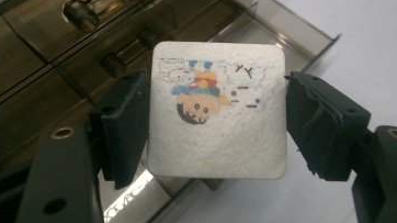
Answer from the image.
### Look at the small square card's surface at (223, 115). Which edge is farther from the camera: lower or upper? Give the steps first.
Normal (right, down, forward): [0.00, -0.18, -0.98]
Result: The upper edge.

